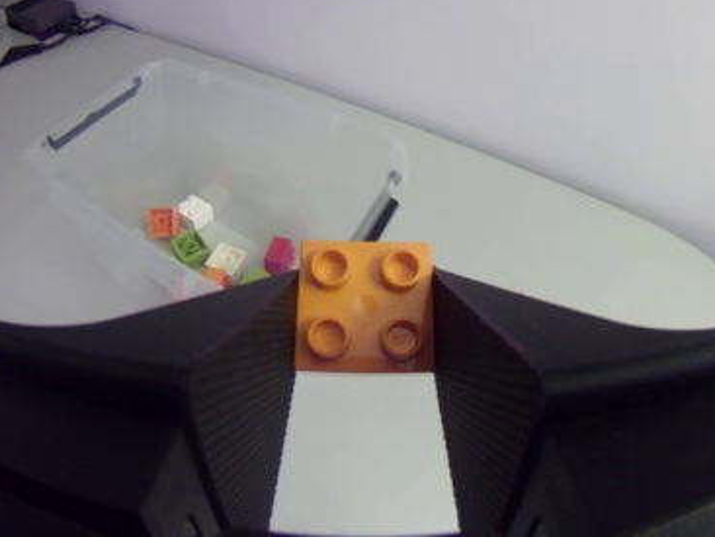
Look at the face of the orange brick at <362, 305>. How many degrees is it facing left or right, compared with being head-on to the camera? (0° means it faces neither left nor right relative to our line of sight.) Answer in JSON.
{"direction": "none", "degrees": 0}

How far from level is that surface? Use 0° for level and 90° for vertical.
32 degrees.

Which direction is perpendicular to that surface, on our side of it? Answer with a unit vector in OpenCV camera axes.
(-0.01, -0.08, -1.00)

